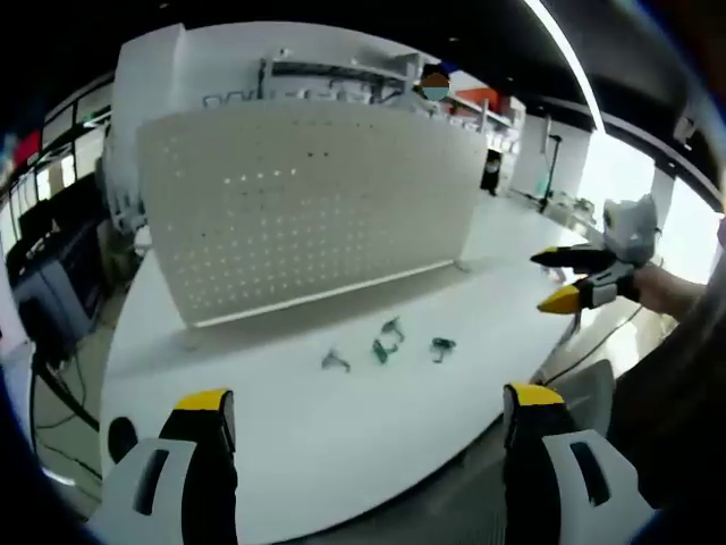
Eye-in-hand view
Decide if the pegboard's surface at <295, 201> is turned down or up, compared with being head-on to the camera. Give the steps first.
Normal (right, down, forward): [0.47, 0.51, -0.72]
Result: down

